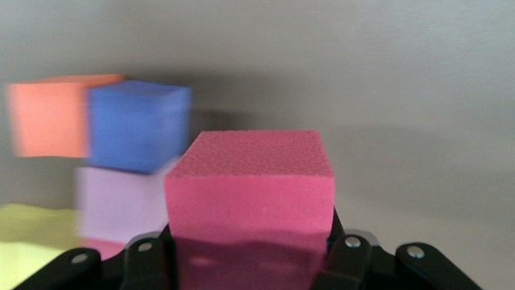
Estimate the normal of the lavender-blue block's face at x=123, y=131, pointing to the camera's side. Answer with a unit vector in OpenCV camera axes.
(-0.17, 0.26, -0.95)
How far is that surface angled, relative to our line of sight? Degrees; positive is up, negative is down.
-14
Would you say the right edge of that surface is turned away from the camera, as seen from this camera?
No.
